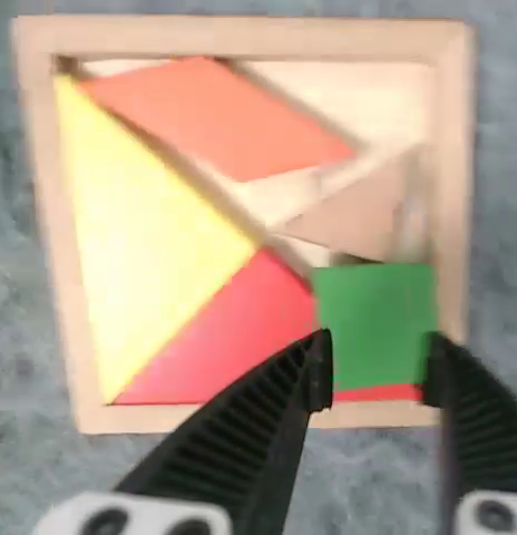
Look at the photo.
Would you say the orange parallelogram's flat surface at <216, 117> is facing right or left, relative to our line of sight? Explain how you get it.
Normal (right, down, forward): (-0.14, 0.17, -0.98)
Result: left
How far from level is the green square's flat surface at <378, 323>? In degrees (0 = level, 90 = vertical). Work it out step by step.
Normal (right, down, forward): (-0.13, 0.11, -0.99)
Up: (-0.15, 0.21, -0.97)
Result: 6°
